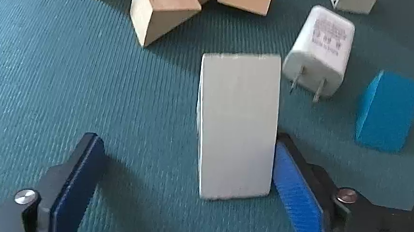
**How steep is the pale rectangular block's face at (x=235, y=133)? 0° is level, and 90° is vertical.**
40°

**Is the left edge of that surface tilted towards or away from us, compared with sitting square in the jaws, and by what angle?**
1° away

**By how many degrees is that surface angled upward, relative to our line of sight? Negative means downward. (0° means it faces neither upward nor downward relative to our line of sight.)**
-18

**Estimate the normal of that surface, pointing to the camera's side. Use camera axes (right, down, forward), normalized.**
[0.05, 0.24, -0.97]

